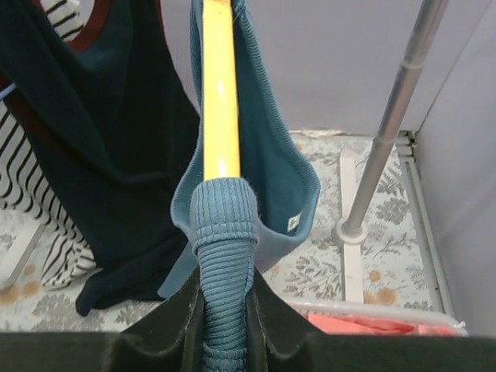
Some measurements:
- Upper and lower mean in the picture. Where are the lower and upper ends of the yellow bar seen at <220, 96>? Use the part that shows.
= <224, 179> and <216, 0>
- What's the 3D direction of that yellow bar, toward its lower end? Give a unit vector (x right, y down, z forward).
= (0.06, 0.92, -0.40)
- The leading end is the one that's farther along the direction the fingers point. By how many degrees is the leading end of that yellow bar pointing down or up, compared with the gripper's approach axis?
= Up by 23°.
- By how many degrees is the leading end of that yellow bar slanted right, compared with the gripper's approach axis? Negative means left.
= -3
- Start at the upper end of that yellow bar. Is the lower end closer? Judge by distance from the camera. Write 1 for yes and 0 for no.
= 1
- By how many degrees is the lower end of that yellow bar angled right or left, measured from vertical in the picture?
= Right by 2°.
